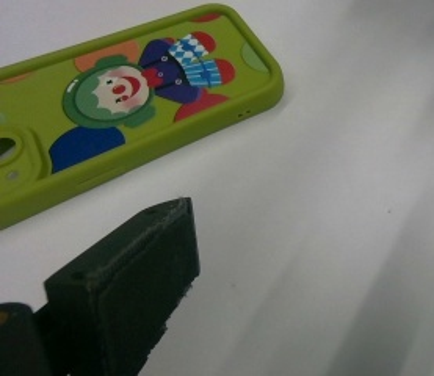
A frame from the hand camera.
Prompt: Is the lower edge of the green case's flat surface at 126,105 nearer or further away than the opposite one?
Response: Nearer.

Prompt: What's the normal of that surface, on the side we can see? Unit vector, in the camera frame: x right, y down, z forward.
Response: [-0.21, -0.47, -0.86]

